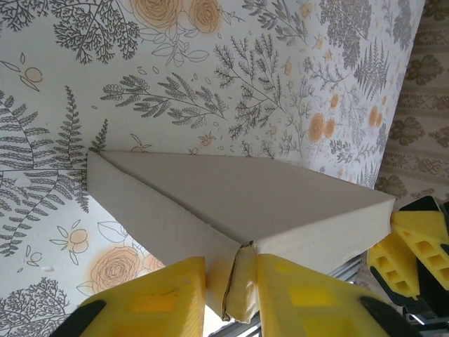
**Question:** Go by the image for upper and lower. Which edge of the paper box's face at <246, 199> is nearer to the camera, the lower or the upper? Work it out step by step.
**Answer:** Normal (right, down, forward): x=0.19, y=-0.96, z=-0.20
Result: Lower

